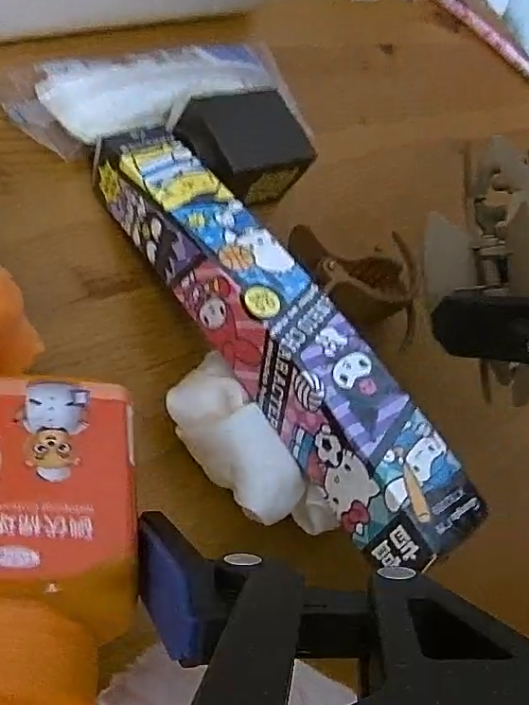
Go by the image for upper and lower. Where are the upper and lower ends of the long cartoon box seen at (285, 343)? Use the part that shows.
(110, 140) and (441, 559)
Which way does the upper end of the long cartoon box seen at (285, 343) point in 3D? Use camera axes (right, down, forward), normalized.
(-0.59, -0.75, 0.31)
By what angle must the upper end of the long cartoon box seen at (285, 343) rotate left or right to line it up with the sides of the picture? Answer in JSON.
{"turn": "right", "degrees": 38}
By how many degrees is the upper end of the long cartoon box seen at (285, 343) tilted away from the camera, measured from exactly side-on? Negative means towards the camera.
20
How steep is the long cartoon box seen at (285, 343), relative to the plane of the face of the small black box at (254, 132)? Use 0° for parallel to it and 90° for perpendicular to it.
15°
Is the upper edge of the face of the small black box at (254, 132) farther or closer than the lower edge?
farther
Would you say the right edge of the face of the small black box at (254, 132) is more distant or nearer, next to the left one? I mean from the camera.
more distant
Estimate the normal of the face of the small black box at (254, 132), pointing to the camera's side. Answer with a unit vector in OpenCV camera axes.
(0.50, -0.36, -0.79)
